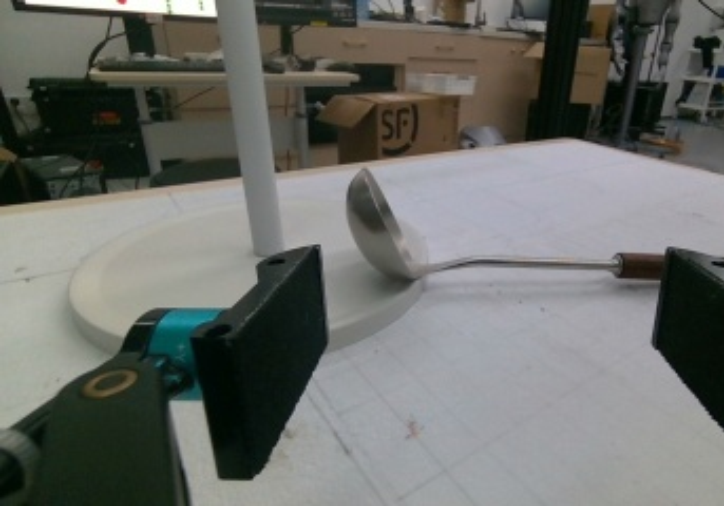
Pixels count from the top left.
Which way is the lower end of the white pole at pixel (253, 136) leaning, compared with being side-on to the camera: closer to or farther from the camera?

Farther

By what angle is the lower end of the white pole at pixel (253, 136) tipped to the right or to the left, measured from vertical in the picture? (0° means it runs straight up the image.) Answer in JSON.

{"direction": "right", "degrees": 8}

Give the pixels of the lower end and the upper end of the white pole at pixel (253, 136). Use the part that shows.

(269, 255) and (234, 0)

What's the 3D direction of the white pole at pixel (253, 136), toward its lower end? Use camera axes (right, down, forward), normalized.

x=0.04, y=0.91, z=0.42

